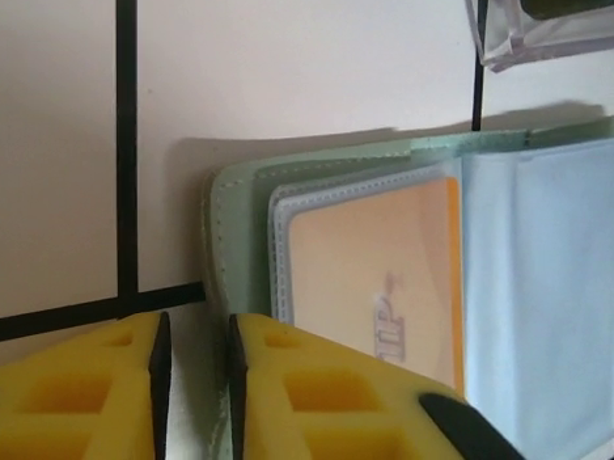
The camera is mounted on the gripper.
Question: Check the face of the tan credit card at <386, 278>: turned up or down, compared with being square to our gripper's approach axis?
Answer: up

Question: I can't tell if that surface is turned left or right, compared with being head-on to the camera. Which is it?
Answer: right

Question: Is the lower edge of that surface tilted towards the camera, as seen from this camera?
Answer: no

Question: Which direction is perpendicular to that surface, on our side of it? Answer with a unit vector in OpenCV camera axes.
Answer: (0.65, 0.14, -0.74)

